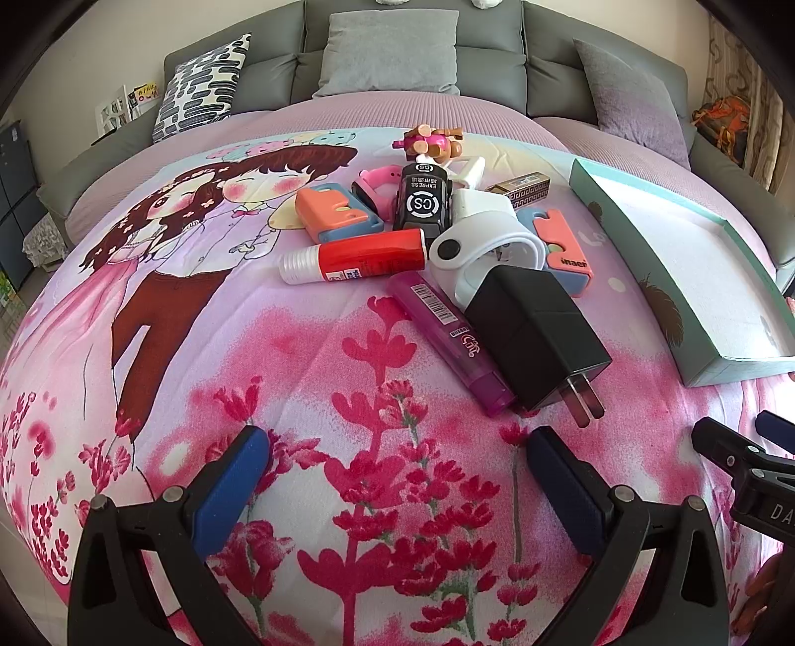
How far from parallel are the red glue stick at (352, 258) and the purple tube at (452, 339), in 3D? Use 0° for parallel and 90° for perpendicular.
66°

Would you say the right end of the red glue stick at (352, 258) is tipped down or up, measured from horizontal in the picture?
up

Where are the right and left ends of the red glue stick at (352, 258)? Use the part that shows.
(425, 248) and (279, 273)

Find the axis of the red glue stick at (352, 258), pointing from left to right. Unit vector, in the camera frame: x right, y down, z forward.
[0.99, -0.14, -0.04]

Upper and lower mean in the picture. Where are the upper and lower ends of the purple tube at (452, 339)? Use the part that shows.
(398, 271) and (504, 409)

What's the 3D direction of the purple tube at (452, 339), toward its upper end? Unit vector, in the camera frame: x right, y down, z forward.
[-0.48, -0.69, 0.54]

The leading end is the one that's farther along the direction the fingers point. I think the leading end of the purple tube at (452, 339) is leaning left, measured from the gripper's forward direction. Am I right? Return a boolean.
true

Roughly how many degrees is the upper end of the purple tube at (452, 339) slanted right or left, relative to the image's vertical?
left by 37°

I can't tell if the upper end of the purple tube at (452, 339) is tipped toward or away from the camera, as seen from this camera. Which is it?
away from the camera

